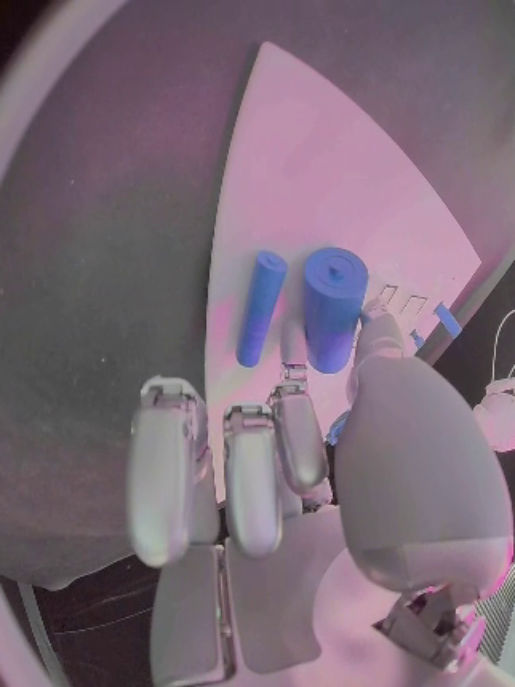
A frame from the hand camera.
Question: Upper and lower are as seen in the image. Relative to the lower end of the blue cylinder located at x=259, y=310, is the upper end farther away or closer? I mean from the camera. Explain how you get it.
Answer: Ends: upper x=276, y=255; lower x=244, y=366
Axis, lower to upper (right, down, forward): [0.26, -0.71, -0.65]
Result: Closer.

